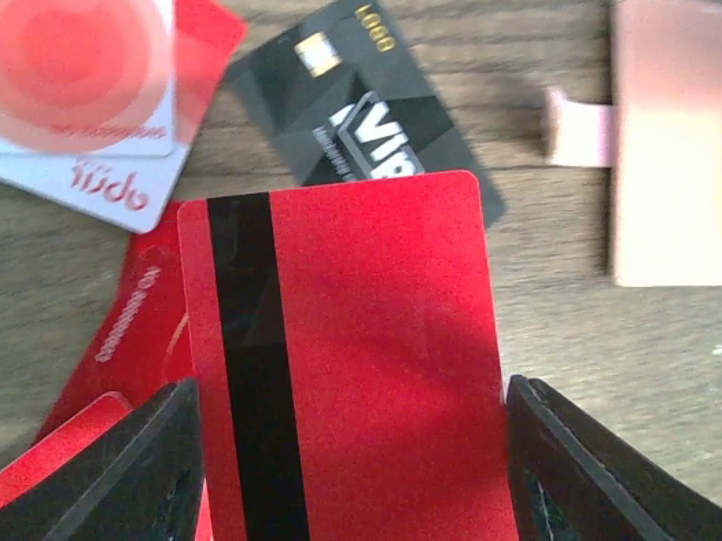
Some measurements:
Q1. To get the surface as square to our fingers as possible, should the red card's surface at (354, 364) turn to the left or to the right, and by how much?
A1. Turn it to the left by 2 degrees.

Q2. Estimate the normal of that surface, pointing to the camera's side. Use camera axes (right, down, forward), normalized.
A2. x=0.03, y=0.05, z=-1.00

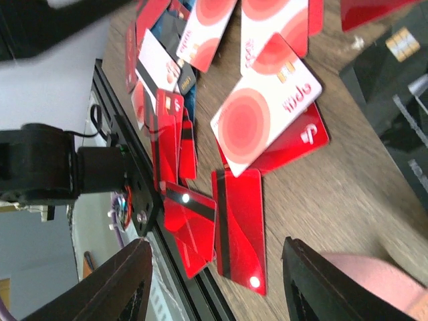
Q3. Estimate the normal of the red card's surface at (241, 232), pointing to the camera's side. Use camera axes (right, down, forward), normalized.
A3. x=-0.79, y=0.03, z=-0.61

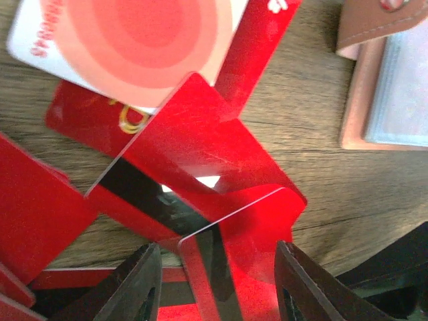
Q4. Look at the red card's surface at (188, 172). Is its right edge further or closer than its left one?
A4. Further.

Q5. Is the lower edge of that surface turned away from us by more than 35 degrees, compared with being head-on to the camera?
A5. No.

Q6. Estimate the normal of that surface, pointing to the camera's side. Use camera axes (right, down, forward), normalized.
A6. x=0.44, y=0.25, z=-0.86

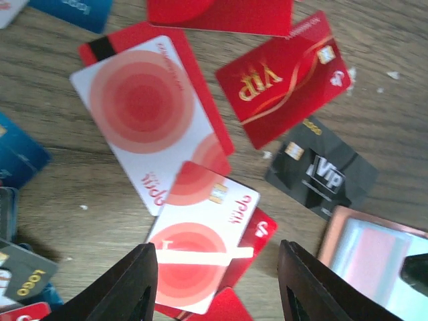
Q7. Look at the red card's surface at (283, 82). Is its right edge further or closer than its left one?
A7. Further.

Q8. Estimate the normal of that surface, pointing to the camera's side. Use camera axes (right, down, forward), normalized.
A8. x=0.29, y=0.12, z=-0.95

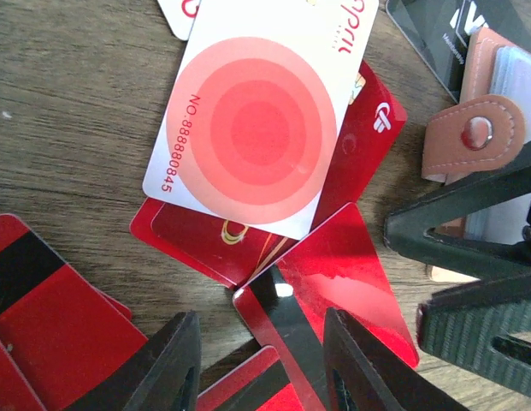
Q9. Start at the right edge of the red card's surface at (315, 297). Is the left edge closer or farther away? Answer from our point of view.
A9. Closer.

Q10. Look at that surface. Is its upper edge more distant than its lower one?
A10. No.

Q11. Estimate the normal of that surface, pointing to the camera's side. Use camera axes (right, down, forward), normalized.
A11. x=0.45, y=0.10, z=-0.89

